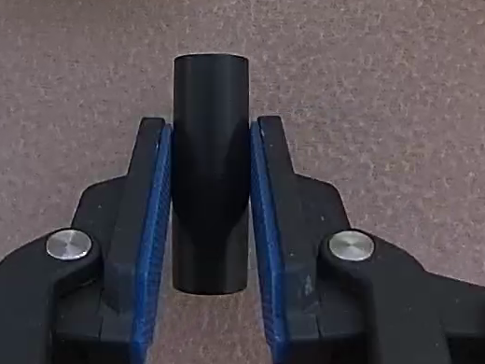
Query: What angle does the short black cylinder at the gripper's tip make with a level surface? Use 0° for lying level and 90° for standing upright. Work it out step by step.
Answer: Ends: upper <209, 53>; lower <209, 295>
Axis, lower to upper (right, down, forward): x=0.00, y=-0.98, z=-0.19
Up: x=-0.11, y=-0.01, z=-0.99
Result: 12 degrees
